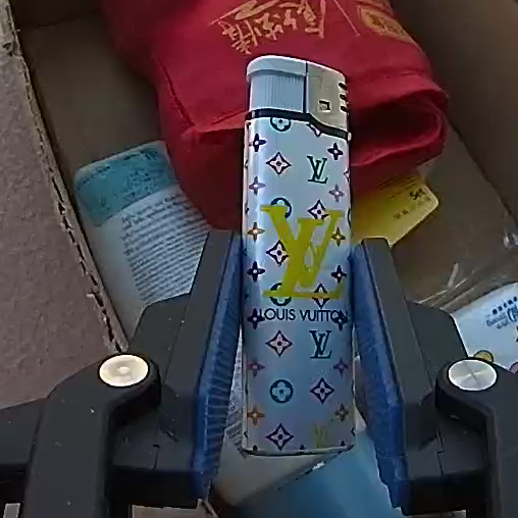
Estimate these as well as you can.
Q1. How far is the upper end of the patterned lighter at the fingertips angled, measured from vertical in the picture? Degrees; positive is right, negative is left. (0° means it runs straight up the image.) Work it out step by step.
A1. Ends: upper (298, 56); lower (299, 454)
Result: 0

